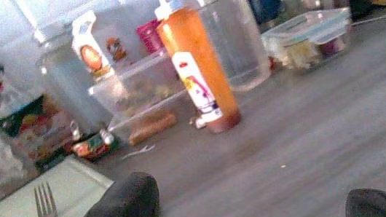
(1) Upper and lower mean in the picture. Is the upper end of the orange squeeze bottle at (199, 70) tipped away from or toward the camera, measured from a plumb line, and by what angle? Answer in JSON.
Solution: {"direction": "away", "degrees": 2}
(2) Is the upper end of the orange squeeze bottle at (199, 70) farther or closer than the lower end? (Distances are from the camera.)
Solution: closer
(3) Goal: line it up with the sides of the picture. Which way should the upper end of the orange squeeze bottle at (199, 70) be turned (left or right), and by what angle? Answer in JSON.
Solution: {"turn": "right", "degrees": 25}
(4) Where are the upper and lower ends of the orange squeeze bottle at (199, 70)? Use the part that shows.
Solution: (168, 2) and (226, 129)
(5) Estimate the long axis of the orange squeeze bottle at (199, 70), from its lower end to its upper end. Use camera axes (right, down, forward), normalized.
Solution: [-0.43, -0.87, -0.23]
